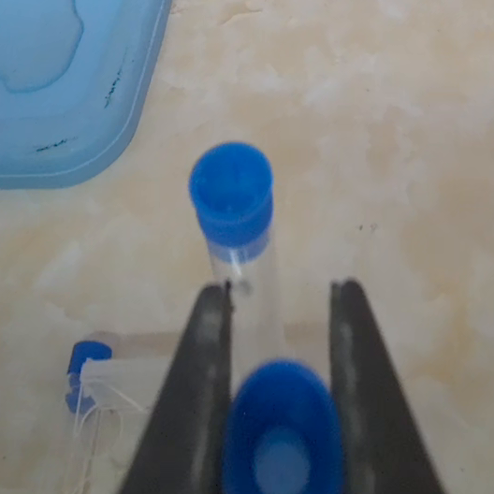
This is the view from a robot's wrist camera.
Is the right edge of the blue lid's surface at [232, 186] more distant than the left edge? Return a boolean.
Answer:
False
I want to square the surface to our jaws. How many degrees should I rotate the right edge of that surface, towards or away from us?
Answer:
Turn it away from us by 5 degrees.
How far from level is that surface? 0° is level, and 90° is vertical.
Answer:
12 degrees.
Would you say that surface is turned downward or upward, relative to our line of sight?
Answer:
Up.
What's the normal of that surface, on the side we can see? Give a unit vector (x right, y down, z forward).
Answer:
x=-0.12, y=-0.26, z=-0.96
